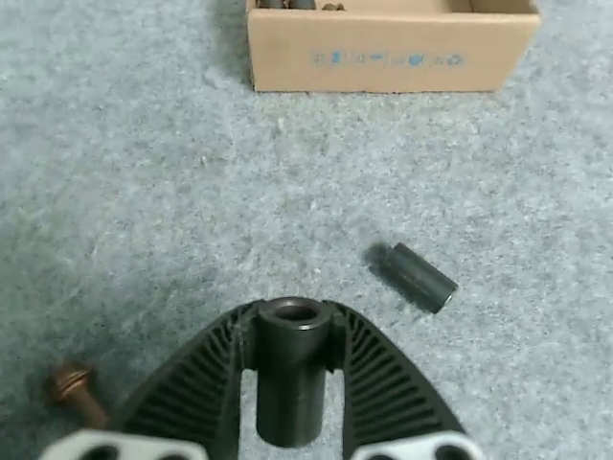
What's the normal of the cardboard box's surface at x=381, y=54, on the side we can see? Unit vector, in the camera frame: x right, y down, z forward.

x=0.05, y=0.90, z=-0.43

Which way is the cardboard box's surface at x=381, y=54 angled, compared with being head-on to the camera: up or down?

Down

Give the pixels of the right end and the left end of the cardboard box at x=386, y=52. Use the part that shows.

x=535, y=51 and x=249, y=52

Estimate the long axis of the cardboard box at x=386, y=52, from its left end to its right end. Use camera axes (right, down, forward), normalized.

x=1.00, y=-0.04, z=0.06

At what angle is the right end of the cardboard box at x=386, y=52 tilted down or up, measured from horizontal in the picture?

0°

